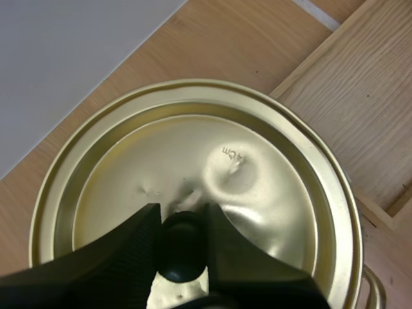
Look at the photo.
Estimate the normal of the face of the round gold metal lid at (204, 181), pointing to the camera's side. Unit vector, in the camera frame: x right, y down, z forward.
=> (-0.06, -0.02, -1.00)
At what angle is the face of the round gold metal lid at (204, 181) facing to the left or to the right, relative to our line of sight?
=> 4 degrees left.
